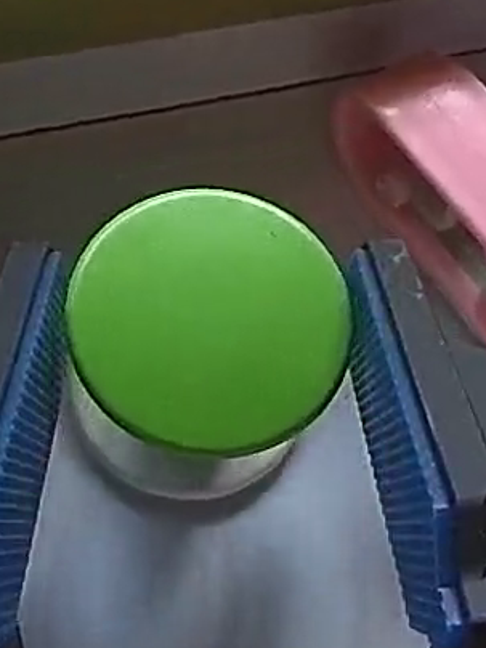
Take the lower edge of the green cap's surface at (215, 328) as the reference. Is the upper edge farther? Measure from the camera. yes
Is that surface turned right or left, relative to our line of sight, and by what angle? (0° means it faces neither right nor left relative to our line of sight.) 3° right
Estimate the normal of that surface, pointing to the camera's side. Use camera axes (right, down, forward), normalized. (0.07, -0.26, -0.96)
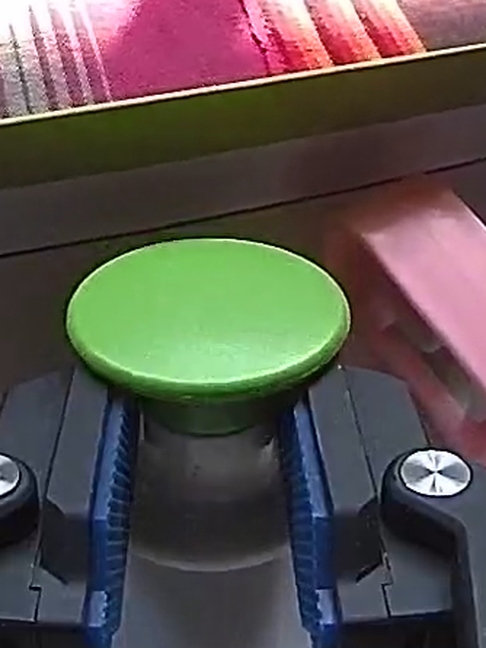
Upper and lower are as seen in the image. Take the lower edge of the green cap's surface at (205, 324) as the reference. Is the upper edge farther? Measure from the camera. yes
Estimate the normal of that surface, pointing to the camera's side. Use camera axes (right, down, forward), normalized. (0.04, -0.71, -0.70)
